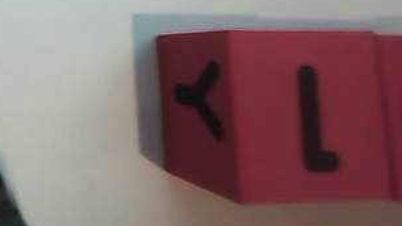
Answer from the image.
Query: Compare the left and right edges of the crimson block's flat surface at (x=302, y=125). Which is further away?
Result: the right edge
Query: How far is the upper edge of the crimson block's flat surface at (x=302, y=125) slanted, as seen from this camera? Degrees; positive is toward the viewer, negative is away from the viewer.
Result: 2
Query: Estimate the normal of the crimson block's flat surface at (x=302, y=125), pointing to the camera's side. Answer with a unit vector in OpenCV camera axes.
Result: [0.42, 0.03, -0.91]
